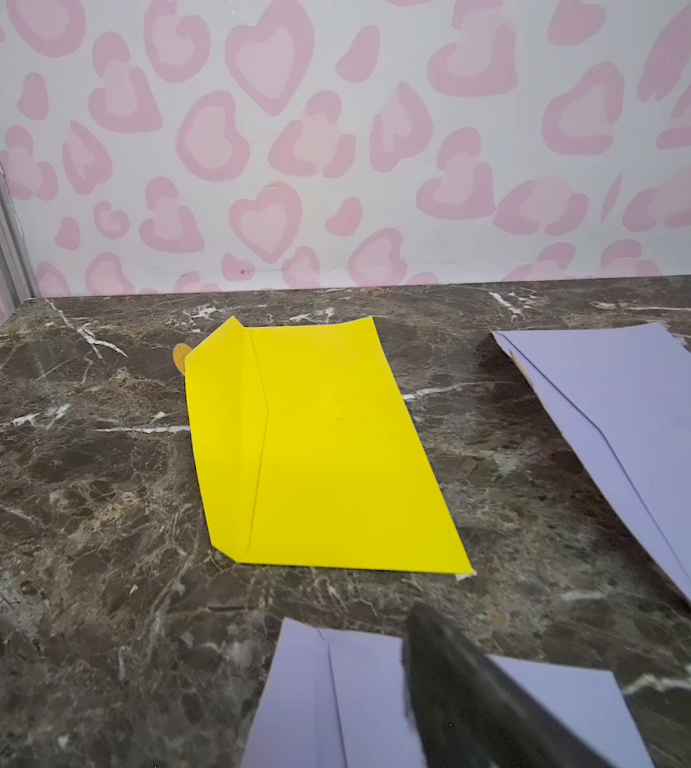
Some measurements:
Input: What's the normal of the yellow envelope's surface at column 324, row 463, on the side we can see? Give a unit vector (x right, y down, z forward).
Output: [0.12, -0.78, -0.61]
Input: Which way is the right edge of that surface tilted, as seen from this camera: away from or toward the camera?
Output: Away
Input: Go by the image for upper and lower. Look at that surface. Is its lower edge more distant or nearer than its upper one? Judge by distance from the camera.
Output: Nearer
